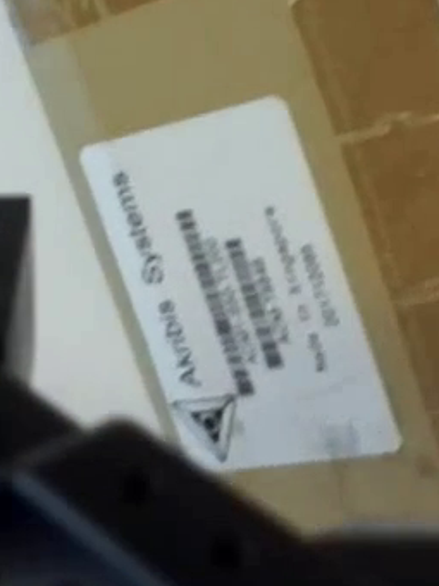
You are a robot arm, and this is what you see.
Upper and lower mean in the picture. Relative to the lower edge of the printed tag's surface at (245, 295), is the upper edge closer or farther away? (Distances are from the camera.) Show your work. Normal (right, down, forward): [-0.42, 0.39, -0.82]
Result: closer
